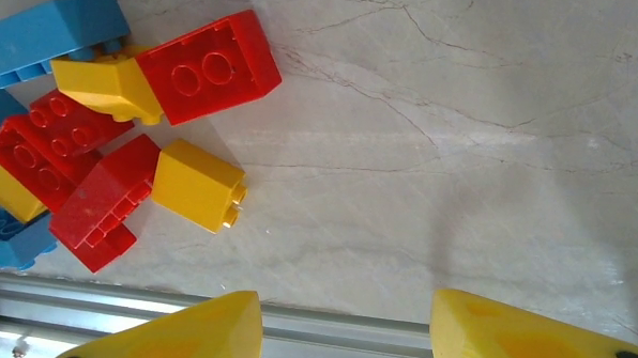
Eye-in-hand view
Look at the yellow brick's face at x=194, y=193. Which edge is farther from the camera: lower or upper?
lower
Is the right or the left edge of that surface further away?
left
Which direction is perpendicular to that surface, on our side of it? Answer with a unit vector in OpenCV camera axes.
x=-0.27, y=0.48, z=-0.83
